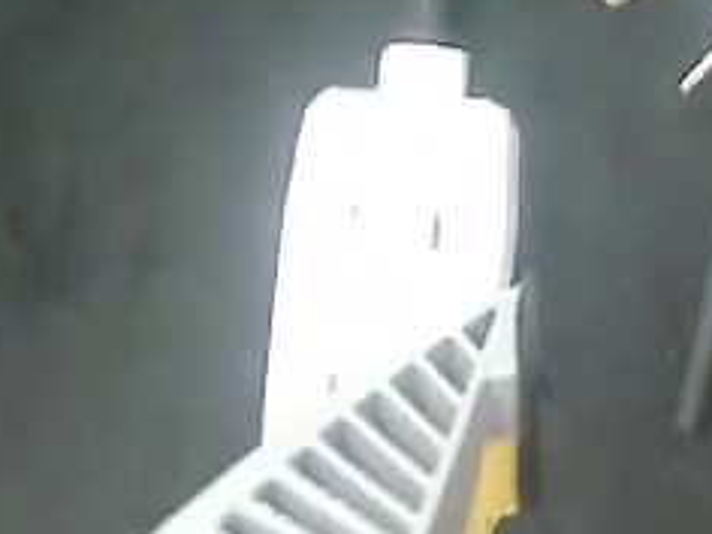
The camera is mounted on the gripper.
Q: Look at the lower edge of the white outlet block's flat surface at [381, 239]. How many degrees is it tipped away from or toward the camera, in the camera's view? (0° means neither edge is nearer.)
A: toward by 1°
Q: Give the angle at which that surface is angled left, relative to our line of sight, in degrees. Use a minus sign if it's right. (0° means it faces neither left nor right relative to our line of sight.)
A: 14
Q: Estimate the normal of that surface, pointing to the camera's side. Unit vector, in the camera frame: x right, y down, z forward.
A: [-0.26, 0.01, -0.97]
